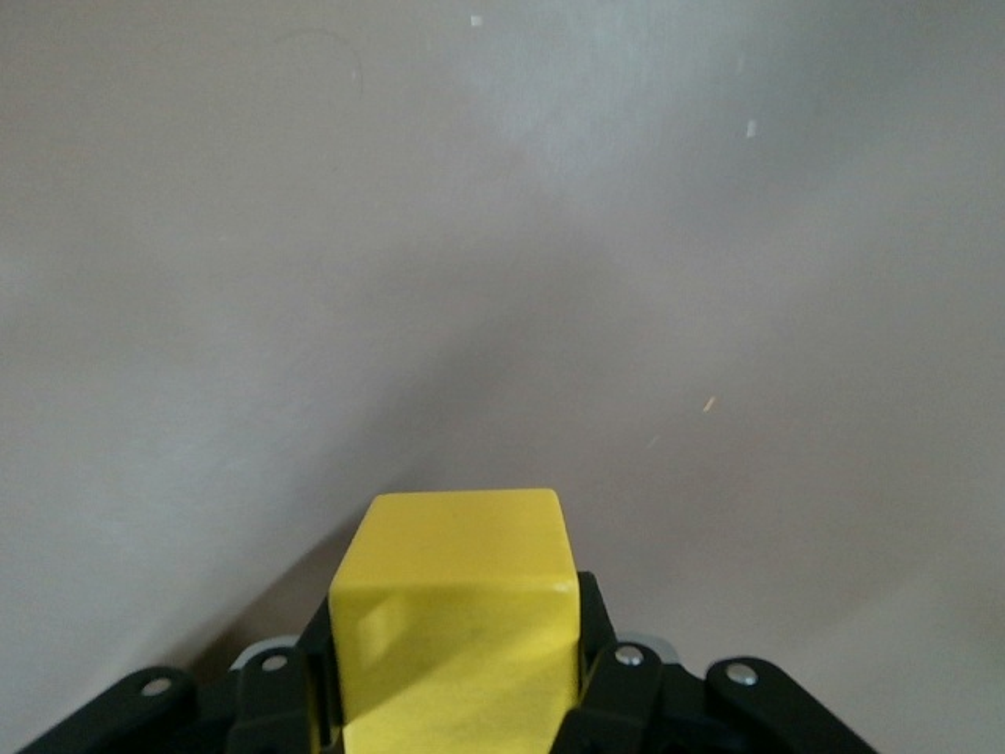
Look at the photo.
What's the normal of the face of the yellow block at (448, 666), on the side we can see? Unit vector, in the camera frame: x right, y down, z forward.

x=0.02, y=0.20, z=-0.98

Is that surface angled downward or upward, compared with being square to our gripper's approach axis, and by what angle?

downward by 5°

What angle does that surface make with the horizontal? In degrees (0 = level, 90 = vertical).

6°

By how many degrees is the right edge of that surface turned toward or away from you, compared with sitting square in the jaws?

away from me by 1°

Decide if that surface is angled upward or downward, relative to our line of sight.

downward

